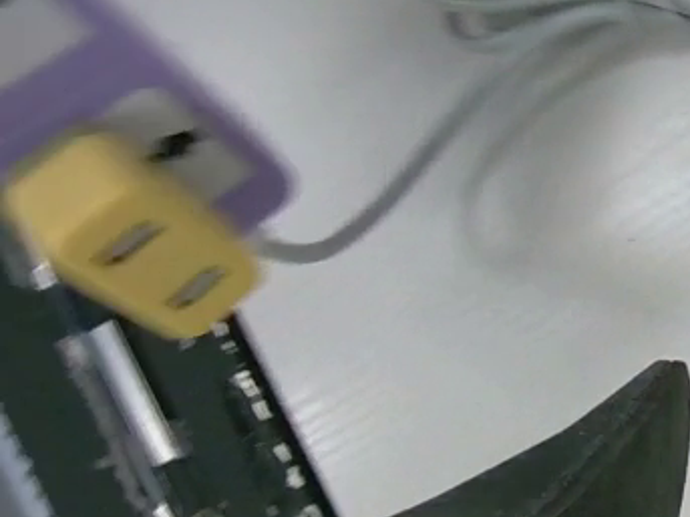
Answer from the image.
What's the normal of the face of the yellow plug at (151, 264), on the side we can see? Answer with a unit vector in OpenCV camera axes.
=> [0.30, 0.38, -0.87]
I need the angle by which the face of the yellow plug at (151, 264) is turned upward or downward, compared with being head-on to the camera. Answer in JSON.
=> {"direction": "down", "degrees": 23}
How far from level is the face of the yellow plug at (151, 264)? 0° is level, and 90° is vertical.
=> 62 degrees
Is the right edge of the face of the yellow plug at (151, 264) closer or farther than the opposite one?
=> farther
